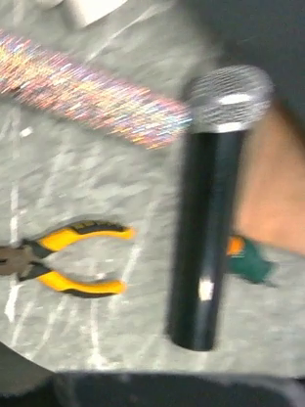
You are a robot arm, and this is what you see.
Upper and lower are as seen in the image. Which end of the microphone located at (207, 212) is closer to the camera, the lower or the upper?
Upper
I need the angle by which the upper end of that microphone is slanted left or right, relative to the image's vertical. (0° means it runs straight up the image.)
Right by 9 degrees
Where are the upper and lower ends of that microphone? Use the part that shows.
(230, 66) and (186, 348)
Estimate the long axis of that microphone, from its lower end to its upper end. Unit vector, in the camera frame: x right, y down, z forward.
[0.08, -0.98, -0.16]
